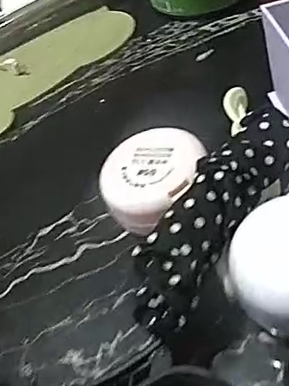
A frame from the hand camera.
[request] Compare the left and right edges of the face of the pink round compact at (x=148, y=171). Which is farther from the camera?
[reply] Left.
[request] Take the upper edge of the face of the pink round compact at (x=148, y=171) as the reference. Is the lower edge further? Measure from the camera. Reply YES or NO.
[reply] NO
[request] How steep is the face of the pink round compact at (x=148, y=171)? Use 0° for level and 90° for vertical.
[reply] 8 degrees.
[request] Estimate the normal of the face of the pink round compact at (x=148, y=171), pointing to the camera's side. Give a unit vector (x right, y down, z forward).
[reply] x=-0.45, y=-0.58, z=-0.68
